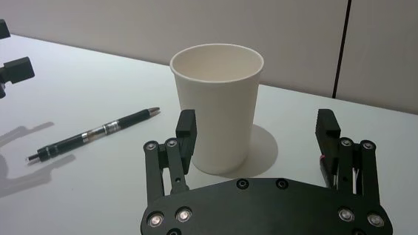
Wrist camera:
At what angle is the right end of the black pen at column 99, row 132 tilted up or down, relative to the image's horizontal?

up by 21°

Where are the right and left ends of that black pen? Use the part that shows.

column 159, row 109 and column 26, row 161

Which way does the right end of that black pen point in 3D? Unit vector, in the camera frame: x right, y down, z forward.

x=0.83, y=-0.36, z=0.43

